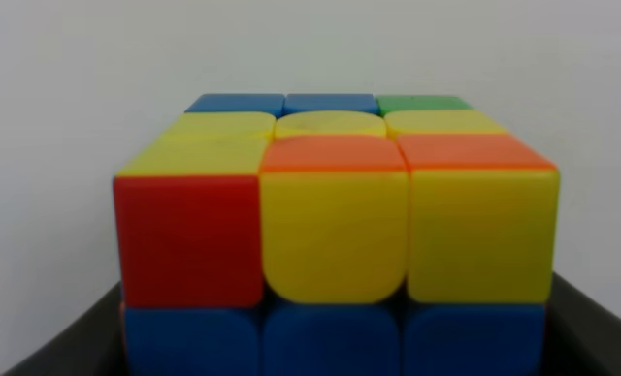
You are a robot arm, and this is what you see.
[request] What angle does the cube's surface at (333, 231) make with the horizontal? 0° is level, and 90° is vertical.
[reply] 10 deg
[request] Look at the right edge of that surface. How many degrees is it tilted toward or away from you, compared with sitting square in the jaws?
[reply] toward me by 1 deg
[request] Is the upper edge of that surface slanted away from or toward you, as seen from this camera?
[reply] toward me
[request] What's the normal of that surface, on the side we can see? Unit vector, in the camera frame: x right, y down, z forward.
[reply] (-0.02, 0.30, -0.95)
